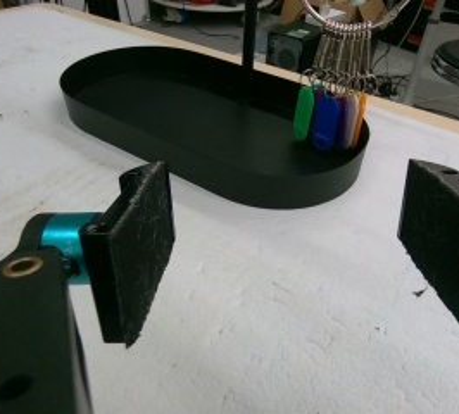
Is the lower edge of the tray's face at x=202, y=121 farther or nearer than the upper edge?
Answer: nearer
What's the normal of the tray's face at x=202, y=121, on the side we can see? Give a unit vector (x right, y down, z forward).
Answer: x=0.01, y=-0.75, z=-0.66
